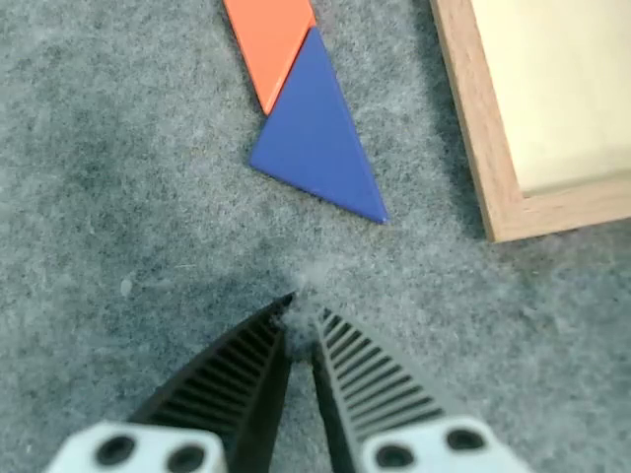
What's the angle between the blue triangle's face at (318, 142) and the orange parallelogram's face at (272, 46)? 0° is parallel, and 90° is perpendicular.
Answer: 1°
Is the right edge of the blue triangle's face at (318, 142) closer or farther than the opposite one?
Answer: closer
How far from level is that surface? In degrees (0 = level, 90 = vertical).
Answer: 2°
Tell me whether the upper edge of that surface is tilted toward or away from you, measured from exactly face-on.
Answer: away from me
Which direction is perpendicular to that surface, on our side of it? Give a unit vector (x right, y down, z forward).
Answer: x=-0.24, y=-0.12, z=-0.96
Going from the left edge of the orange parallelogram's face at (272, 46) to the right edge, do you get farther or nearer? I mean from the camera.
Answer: nearer
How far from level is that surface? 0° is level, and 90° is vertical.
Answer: 3°
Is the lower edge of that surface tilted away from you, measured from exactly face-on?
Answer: no
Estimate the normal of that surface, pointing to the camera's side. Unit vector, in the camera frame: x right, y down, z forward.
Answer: x=-0.25, y=-0.10, z=-0.96
